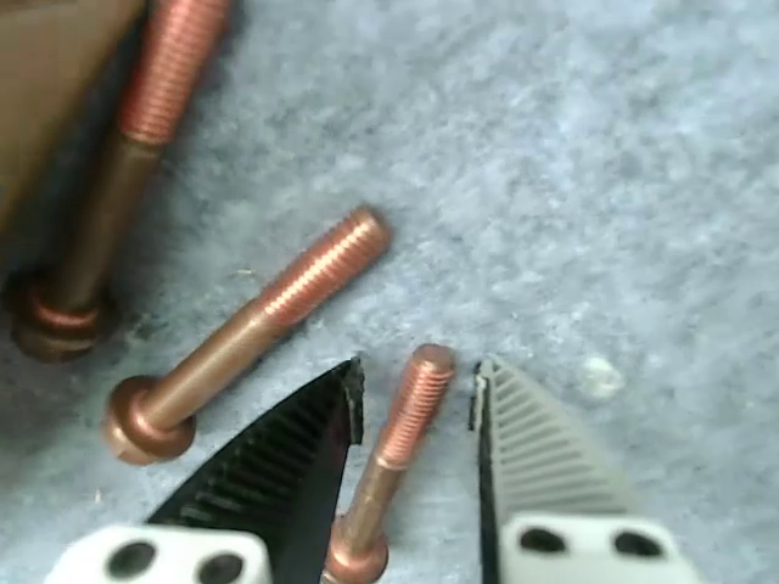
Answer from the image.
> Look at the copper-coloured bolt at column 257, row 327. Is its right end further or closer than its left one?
closer
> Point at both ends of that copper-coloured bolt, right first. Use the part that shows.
column 381, row 218 and column 114, row 452
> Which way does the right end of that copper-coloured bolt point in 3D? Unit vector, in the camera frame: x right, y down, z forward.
x=0.73, y=-0.60, z=-0.32
